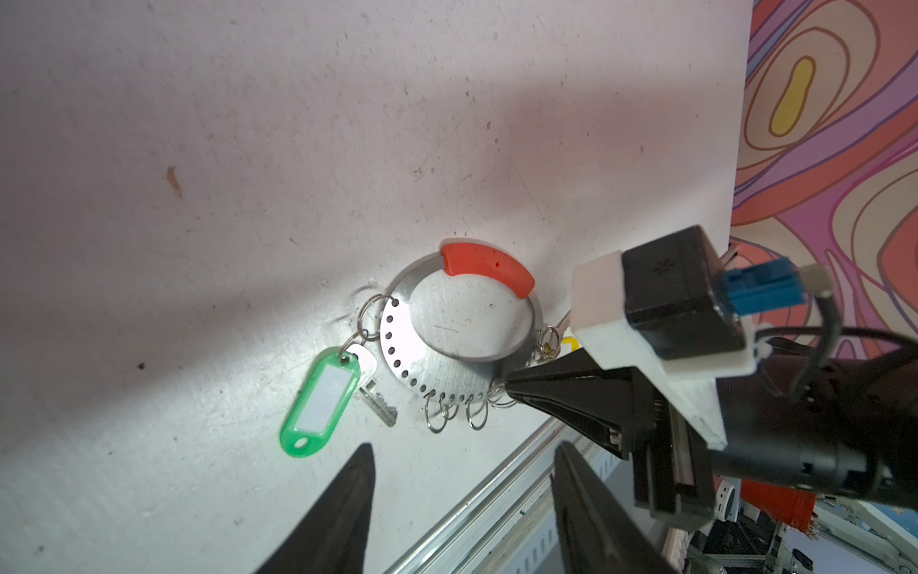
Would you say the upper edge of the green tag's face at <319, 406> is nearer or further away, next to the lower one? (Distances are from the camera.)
nearer
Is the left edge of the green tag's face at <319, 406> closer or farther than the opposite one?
closer
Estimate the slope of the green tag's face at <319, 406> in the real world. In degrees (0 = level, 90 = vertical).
3°
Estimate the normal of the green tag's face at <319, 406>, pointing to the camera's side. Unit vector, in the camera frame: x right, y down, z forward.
x=0.56, y=0.20, z=-0.80
